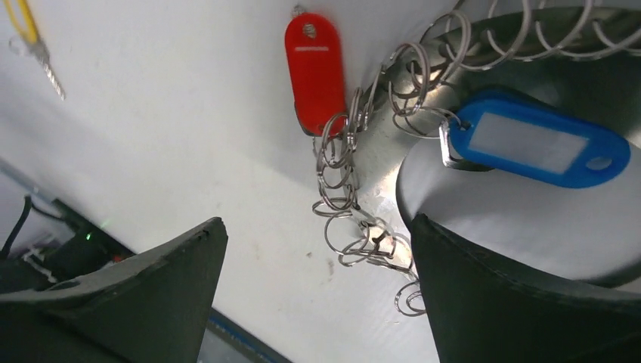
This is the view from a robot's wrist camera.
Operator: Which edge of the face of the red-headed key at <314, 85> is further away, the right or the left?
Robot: left
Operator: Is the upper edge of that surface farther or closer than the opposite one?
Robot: closer
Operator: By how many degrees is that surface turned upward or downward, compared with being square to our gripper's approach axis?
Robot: 14 deg up
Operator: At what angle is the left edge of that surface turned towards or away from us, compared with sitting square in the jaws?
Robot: 12 deg away
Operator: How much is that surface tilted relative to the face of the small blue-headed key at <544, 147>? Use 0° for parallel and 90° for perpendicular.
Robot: 14 deg
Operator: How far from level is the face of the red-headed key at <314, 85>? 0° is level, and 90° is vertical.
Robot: 18 deg
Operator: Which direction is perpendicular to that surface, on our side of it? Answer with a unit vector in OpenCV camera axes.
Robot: [-0.20, 0.58, -0.79]
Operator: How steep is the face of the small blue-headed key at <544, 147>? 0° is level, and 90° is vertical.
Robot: 4 deg
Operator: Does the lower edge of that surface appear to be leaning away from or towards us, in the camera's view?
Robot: away
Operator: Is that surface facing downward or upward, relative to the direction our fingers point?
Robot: up
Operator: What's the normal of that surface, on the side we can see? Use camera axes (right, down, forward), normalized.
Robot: [-0.41, 0.61, -0.68]
